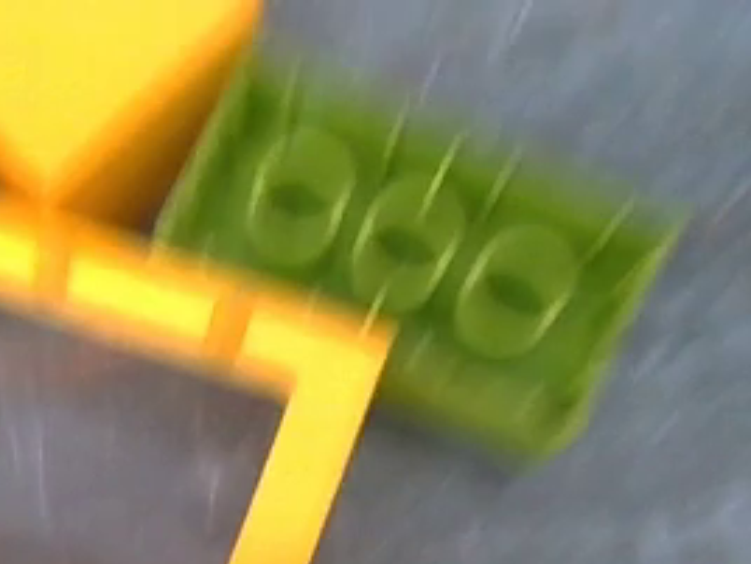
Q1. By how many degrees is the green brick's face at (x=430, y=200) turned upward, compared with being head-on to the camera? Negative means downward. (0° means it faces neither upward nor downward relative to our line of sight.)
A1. 21

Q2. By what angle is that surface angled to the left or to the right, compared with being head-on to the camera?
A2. Right by 7°

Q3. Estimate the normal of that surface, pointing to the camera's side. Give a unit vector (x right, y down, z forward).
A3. [0.08, -0.30, -0.95]

